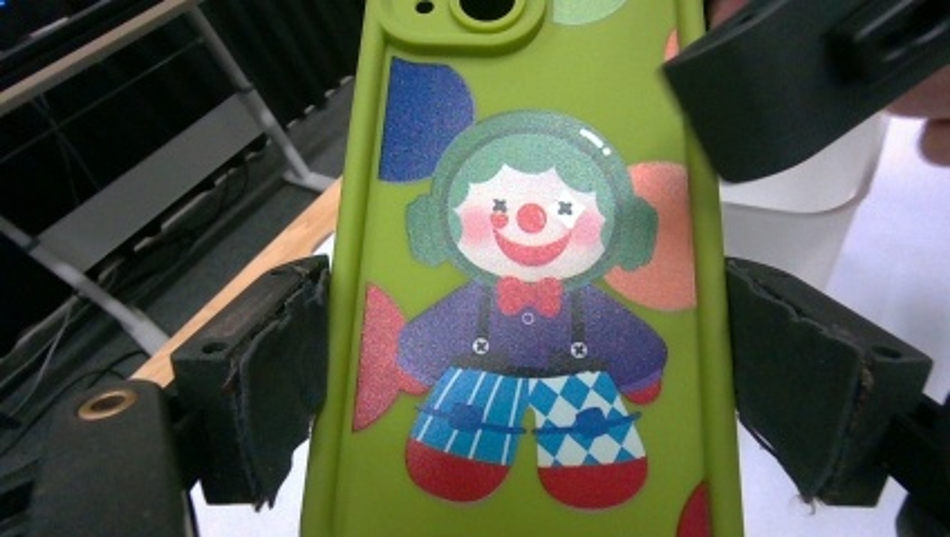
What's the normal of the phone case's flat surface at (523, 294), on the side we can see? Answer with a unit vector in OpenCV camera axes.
x=-0.04, y=-0.25, z=-0.97
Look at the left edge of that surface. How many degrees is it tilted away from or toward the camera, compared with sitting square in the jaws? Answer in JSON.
{"direction": "away", "degrees": 2}
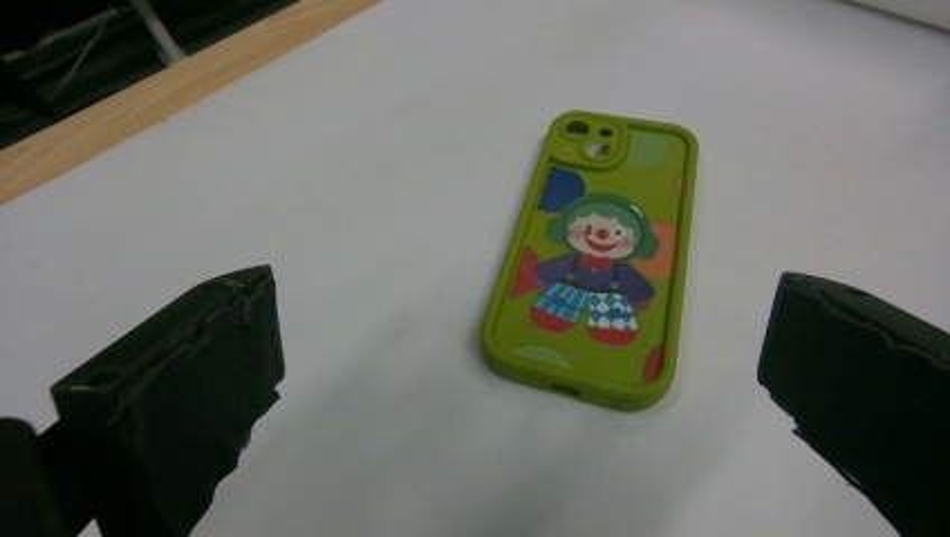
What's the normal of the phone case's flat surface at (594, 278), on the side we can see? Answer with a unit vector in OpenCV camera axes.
x=-0.09, y=-0.55, z=-0.83
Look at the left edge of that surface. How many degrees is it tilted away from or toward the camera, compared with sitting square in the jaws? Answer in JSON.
{"direction": "away", "degrees": 5}
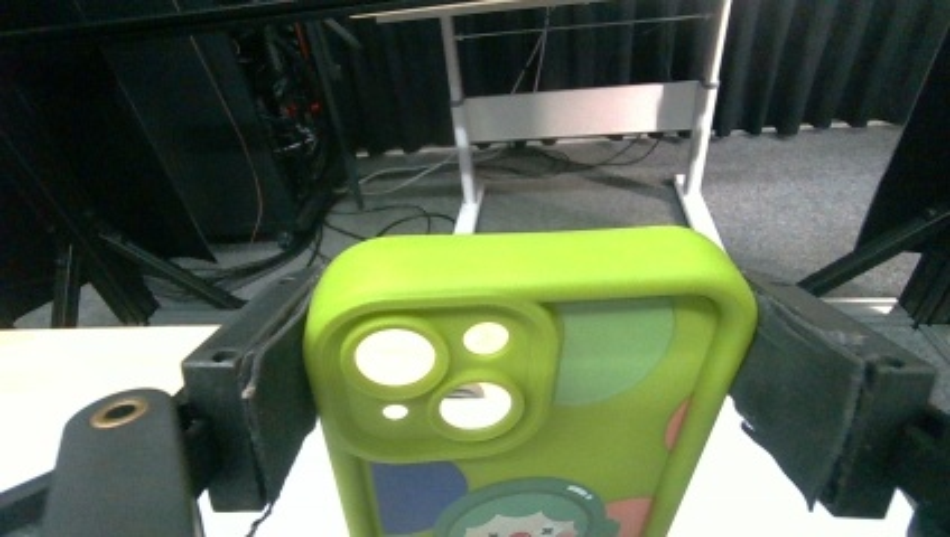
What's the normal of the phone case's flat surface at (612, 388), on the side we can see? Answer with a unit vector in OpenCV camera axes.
x=0.09, y=0.46, z=-0.88
